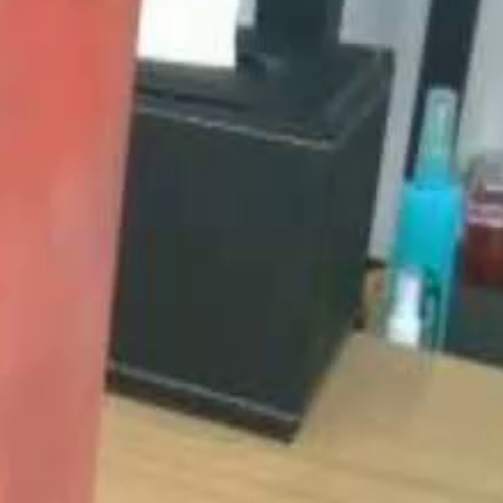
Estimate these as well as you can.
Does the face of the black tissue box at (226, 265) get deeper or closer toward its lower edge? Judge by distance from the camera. deeper
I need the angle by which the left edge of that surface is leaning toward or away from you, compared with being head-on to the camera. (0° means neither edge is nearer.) away from me by 15°
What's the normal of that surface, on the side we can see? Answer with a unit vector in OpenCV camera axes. [-0.24, 0.27, -0.93]
